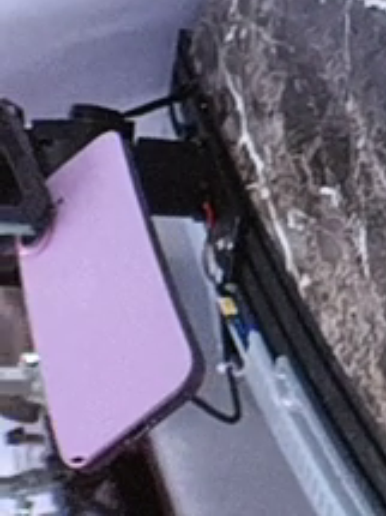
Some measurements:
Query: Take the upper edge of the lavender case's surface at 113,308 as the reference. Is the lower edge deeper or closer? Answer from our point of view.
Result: closer
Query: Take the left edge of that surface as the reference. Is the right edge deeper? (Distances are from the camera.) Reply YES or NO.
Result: NO
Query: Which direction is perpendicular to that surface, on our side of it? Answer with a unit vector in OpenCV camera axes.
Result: x=-0.53, y=-0.51, z=-0.67
